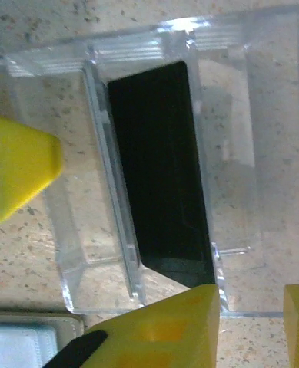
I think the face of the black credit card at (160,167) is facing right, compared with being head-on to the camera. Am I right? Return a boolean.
False

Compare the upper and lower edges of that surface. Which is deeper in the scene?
Lower.

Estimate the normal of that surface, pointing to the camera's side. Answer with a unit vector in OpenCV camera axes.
(-0.76, 0.23, -0.61)

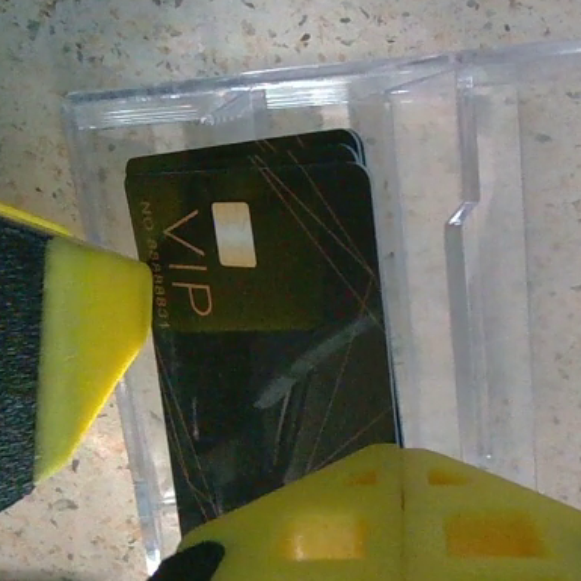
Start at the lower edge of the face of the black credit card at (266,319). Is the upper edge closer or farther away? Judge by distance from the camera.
Closer.

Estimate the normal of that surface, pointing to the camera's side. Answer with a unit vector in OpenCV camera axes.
(-0.42, 0.24, -0.87)

